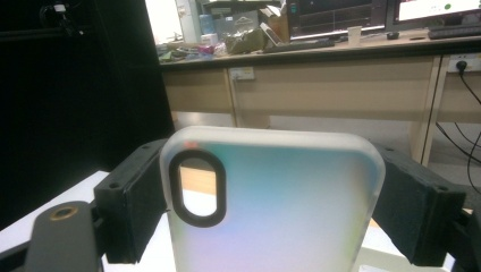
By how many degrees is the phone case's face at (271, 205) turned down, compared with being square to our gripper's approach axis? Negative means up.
3
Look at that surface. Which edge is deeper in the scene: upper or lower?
lower
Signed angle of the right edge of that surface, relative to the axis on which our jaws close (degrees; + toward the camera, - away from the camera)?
4
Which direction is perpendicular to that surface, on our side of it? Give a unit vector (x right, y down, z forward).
x=-0.07, y=0.36, z=-0.93
